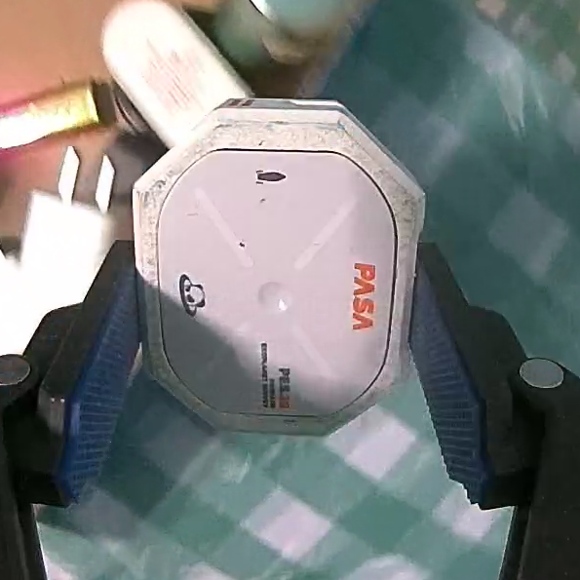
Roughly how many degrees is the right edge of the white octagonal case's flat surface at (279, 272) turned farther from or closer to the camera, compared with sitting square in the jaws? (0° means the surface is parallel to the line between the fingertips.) Closer to the camera by 3°.
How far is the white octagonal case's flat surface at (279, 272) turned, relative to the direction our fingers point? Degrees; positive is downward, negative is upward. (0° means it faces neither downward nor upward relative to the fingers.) -10
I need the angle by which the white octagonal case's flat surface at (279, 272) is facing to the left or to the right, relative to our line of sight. To the left by 3°.
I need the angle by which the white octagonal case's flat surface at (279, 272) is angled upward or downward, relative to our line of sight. Downward by 20°.
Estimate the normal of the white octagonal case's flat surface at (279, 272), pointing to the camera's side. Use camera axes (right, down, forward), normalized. [-0.03, 0.37, -0.93]
